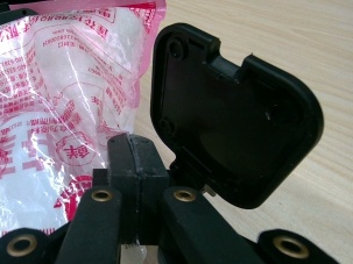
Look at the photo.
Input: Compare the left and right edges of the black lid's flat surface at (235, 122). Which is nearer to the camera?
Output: Right
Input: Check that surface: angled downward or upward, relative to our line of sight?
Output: Down
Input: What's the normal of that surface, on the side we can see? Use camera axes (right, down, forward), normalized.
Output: [-0.74, 0.45, -0.49]
